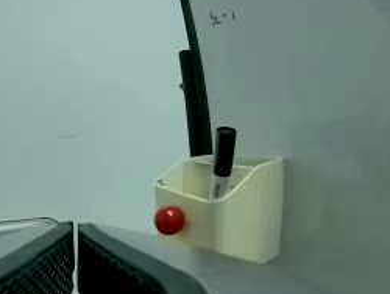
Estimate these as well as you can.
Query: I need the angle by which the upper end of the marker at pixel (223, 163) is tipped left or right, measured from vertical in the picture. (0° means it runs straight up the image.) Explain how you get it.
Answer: Ends: upper (226, 127); lower (217, 200)
Result: 7 degrees right
